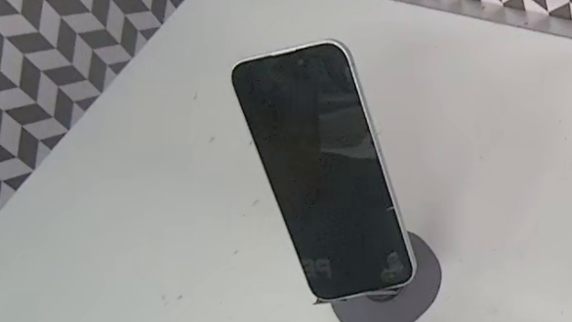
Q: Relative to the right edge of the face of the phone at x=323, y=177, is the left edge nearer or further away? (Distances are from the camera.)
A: further away
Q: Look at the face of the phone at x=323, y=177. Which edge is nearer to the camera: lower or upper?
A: upper
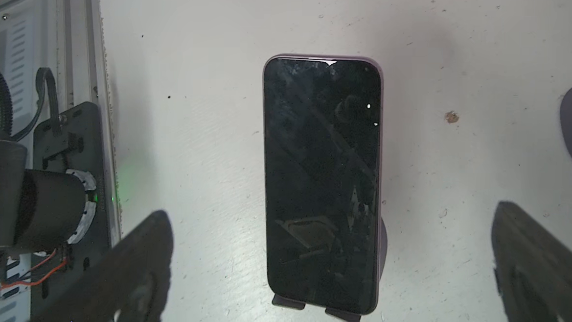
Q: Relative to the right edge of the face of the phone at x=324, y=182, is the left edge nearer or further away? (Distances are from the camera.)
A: further away
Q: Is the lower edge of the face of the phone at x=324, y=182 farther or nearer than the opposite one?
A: farther
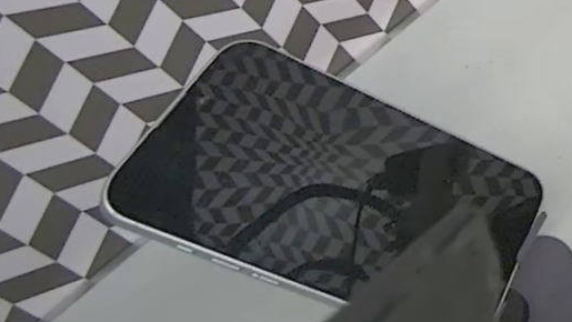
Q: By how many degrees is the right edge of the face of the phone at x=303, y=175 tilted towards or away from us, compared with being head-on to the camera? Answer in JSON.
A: {"direction": "away", "degrees": 10}
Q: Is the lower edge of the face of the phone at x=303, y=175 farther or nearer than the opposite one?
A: nearer
